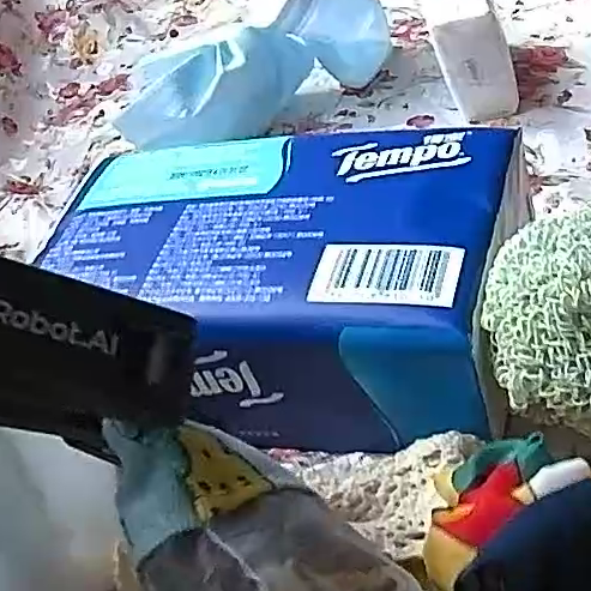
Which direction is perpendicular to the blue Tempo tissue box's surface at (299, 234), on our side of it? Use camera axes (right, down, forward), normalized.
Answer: [-0.29, -0.70, -0.65]
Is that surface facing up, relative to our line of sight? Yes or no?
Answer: Yes
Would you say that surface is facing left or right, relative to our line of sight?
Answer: Left
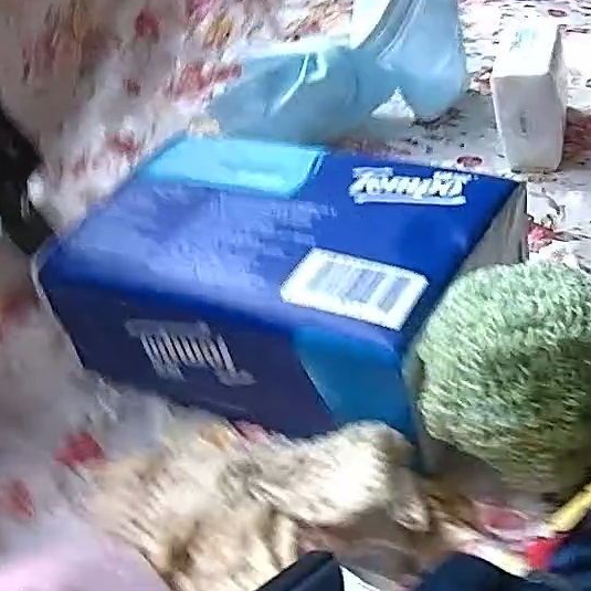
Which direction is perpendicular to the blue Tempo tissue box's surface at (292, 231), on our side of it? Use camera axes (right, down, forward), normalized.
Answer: [-0.23, -0.74, -0.63]
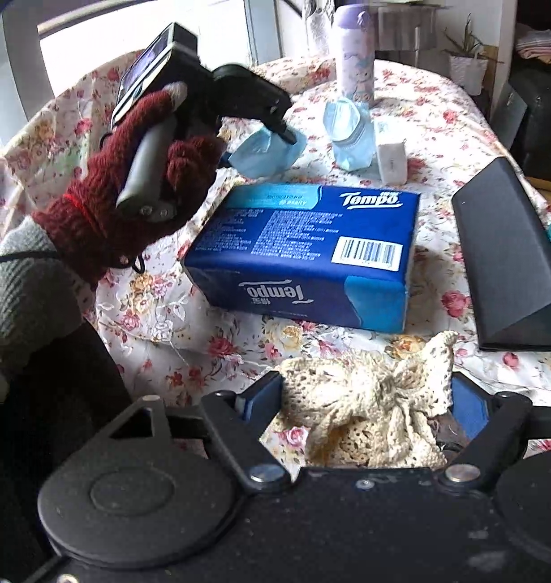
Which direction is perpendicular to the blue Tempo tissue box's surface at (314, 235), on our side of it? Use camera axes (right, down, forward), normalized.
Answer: [-0.27, -0.60, -0.75]
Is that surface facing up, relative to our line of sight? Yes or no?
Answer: Yes
